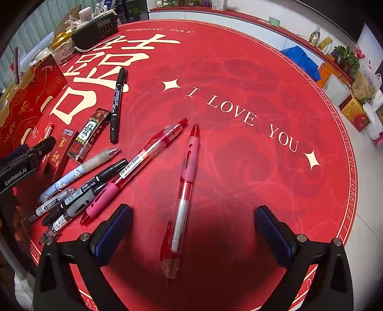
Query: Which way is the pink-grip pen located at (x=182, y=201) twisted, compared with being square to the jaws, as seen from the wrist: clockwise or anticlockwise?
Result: Clockwise
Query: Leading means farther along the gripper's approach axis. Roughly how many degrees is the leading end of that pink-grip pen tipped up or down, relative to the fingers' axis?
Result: 58 degrees up
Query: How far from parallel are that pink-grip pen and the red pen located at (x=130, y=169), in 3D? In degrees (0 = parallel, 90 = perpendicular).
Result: 29 degrees
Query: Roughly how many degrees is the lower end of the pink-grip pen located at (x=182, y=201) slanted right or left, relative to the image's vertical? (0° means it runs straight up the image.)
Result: 12 degrees left
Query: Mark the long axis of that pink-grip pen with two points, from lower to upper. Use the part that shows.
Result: (x=166, y=277) and (x=198, y=124)
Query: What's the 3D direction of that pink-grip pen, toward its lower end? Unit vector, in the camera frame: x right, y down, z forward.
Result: x=-0.20, y=0.92, z=-0.34
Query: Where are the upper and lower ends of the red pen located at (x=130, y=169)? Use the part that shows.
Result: (x=185, y=117) and (x=82, y=226)
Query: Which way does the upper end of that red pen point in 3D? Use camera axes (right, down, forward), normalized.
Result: x=0.65, y=-0.69, z=0.33
